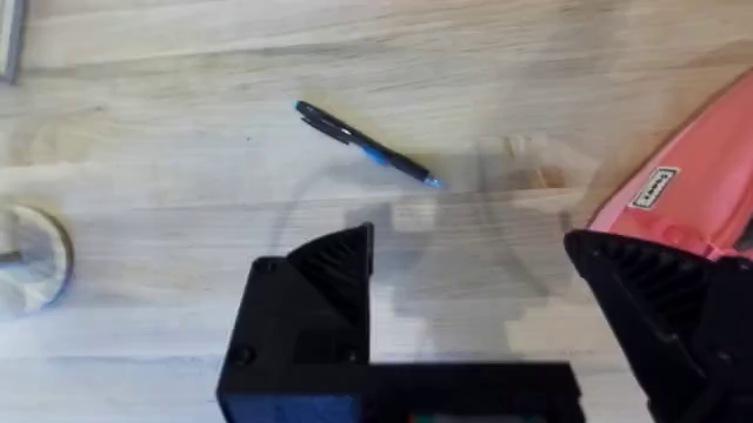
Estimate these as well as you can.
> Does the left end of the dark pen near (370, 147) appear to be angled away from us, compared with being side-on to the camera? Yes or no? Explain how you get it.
Ends: left (294, 107); right (444, 185)
Axis, right to left (right, down, forward): x=-0.88, y=-0.47, z=0.09
Result: yes
